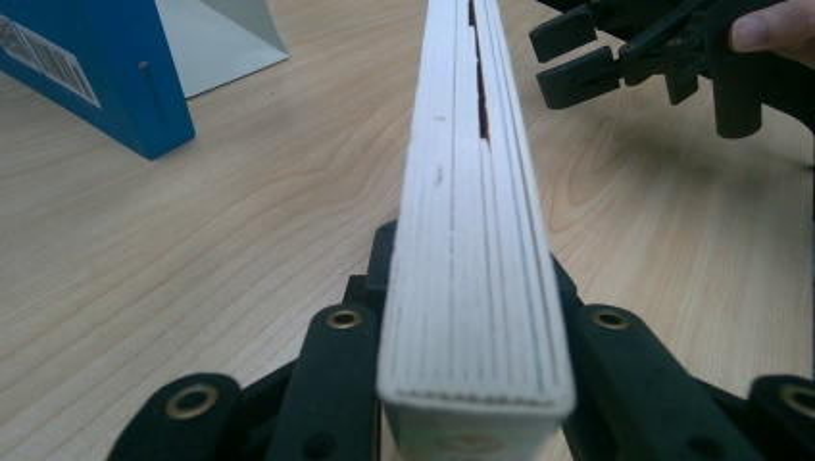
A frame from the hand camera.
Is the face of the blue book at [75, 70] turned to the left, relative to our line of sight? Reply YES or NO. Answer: YES
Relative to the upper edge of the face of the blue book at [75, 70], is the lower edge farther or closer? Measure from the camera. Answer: farther
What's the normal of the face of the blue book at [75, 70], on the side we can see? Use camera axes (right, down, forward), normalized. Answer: x=-0.49, y=0.64, z=-0.59
